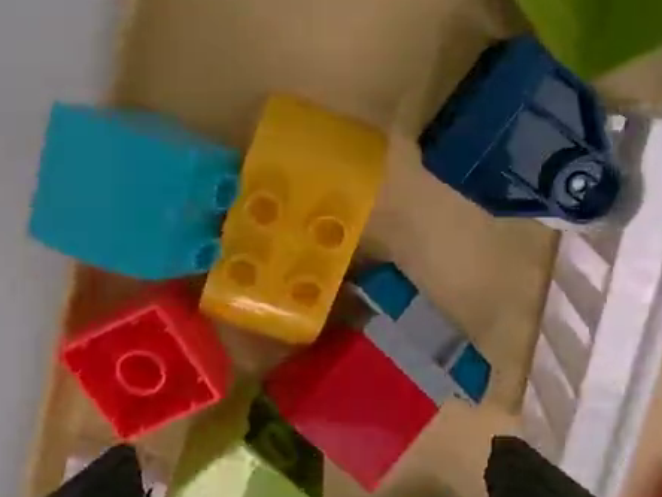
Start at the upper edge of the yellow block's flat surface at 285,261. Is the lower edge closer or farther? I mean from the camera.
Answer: farther
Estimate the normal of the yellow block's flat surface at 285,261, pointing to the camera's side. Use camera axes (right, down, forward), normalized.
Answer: [0.03, 0.33, -0.94]
